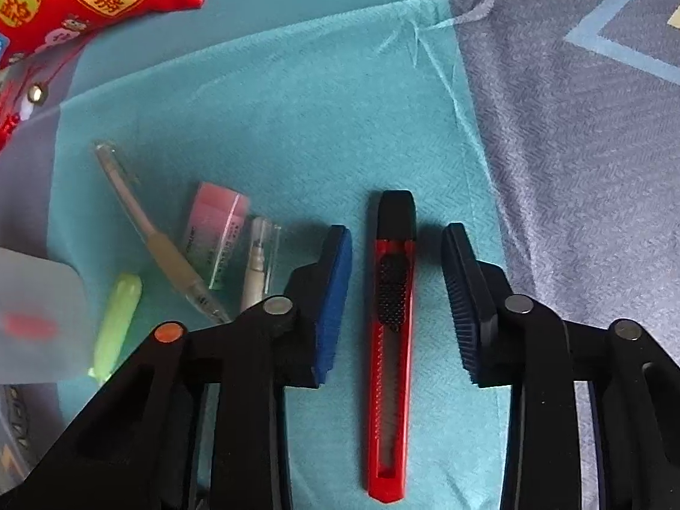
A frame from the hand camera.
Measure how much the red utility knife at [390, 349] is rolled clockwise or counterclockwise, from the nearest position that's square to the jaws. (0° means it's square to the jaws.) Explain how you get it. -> Ends: upper [395, 190]; lower [384, 503]
Axis, lower to upper (right, down, forward): [0.05, -1.00, -0.04]
Fingers: [0.13, -0.54, 0.83]
Result: Clockwise by 2°.
